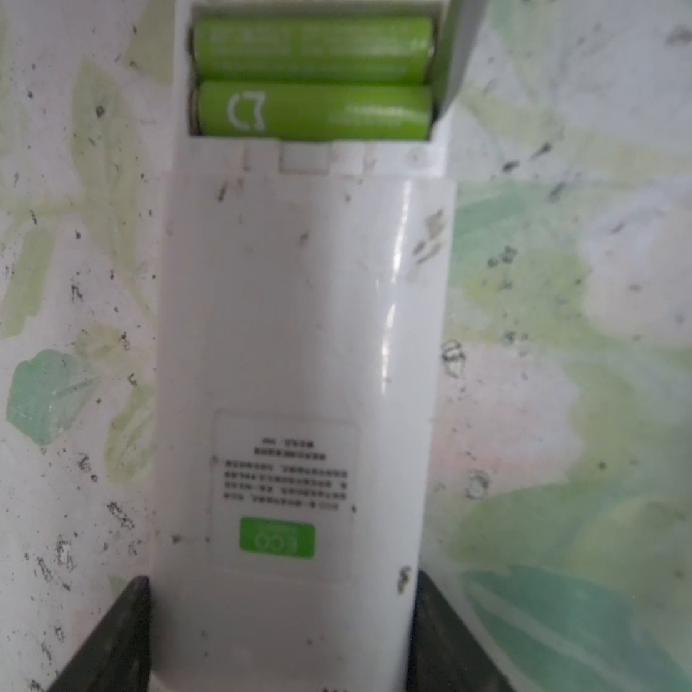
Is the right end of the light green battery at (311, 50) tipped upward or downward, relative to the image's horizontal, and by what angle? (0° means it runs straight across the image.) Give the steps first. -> Ends: right (432, 55); left (192, 46)
Result: 2 deg down
